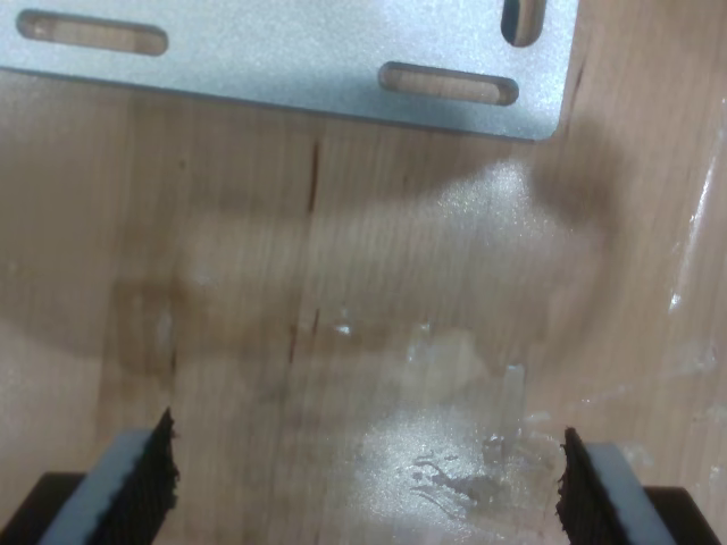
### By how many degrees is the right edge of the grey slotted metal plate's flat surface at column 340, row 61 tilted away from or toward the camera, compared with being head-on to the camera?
Away from the camera by 1 deg.

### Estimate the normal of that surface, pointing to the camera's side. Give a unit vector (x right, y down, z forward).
x=0.04, y=0.20, z=-0.98

